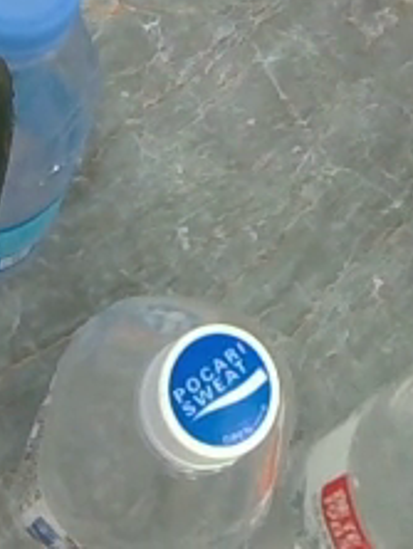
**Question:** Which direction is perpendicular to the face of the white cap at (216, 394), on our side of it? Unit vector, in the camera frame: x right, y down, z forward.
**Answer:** [0.25, -0.24, -0.94]

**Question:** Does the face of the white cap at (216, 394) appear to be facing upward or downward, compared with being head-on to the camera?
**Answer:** Up

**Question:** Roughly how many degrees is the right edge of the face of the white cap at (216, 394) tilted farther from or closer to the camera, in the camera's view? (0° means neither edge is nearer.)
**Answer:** 15 deg farther

